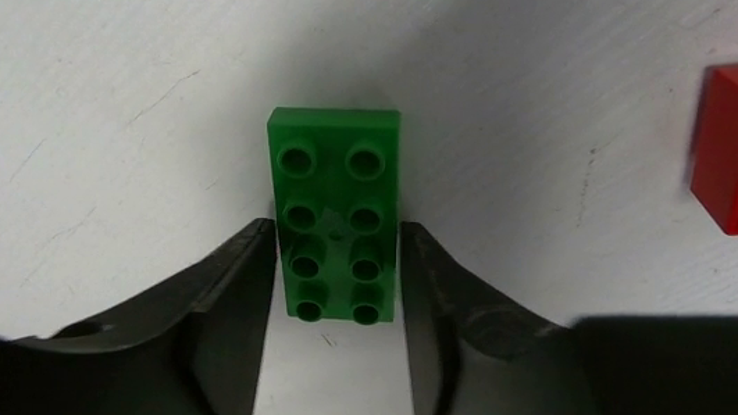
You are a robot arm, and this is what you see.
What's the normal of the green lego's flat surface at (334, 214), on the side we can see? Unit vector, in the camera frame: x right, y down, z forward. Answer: [-0.05, 0.54, -0.84]
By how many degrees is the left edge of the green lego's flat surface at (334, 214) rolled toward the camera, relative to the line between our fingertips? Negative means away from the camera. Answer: -3
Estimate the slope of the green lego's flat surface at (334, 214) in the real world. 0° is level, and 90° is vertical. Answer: 2°
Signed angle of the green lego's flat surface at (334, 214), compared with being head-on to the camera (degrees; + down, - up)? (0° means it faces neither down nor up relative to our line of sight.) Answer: 34
